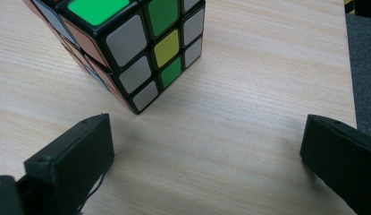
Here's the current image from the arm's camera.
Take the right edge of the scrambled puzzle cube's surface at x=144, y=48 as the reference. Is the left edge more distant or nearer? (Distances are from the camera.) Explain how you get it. Normal (right, down, forward): (0.77, 0.57, -0.29)
Result: Nearer
